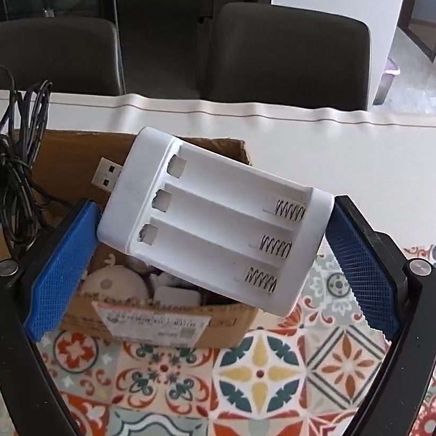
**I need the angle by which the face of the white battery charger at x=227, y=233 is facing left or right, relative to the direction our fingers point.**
6° left

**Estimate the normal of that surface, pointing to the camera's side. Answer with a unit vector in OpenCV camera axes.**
(-0.07, -0.02, -1.00)

